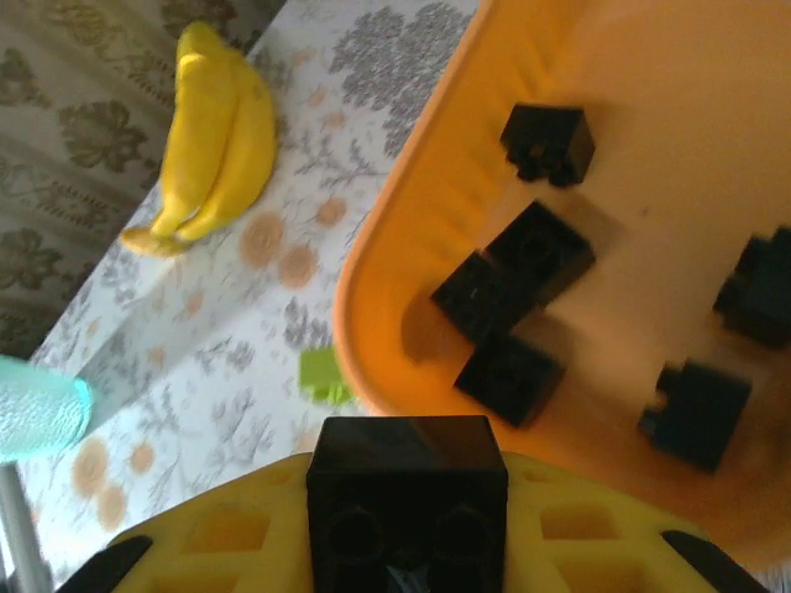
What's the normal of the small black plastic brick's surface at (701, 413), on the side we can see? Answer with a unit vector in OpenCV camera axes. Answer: (-0.48, -0.28, -0.83)
